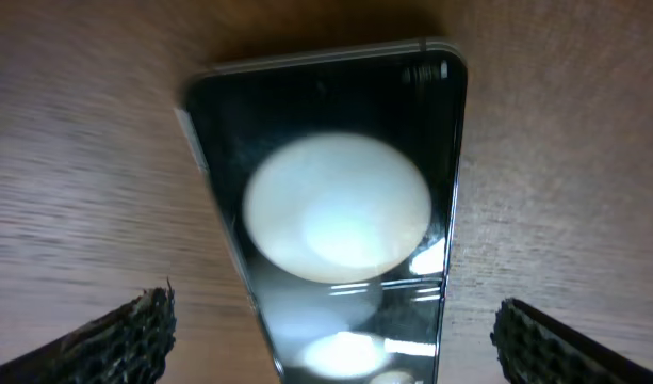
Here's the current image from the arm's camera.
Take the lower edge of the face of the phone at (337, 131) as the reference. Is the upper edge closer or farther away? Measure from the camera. closer
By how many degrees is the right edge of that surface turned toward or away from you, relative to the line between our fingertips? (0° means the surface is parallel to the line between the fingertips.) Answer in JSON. {"direction": "away", "degrees": 2}
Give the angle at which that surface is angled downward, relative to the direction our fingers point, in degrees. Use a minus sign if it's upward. 7
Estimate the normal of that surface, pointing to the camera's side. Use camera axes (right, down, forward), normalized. (-0.01, 0.54, -0.84)
